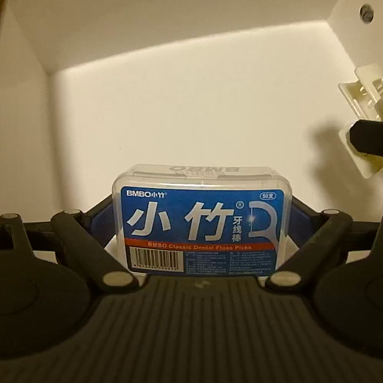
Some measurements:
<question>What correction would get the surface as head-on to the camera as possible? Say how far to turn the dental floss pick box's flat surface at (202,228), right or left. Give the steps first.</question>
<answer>Normal (right, down, forward): (-0.06, 0.22, -0.97)
Result: turn it 2 deg right</answer>
